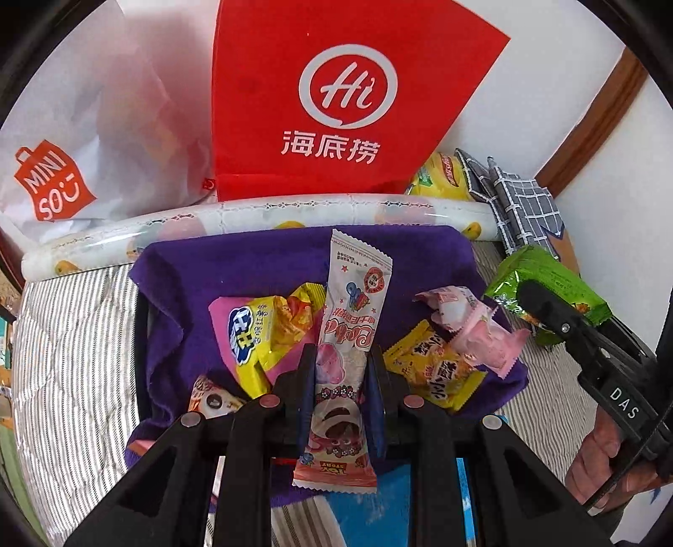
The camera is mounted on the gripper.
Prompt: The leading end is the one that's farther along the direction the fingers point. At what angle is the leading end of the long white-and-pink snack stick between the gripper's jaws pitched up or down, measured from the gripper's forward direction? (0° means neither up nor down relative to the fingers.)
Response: Up by 54°.

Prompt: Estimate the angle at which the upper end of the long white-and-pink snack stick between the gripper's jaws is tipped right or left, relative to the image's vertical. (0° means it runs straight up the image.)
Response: Right by 8°.

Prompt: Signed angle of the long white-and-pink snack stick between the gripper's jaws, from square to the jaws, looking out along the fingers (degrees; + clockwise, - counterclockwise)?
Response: 10

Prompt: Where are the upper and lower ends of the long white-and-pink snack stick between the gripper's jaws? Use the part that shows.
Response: (362, 231) and (326, 491)

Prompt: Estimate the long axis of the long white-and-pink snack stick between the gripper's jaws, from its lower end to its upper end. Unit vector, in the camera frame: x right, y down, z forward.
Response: (0.14, -0.91, 0.39)

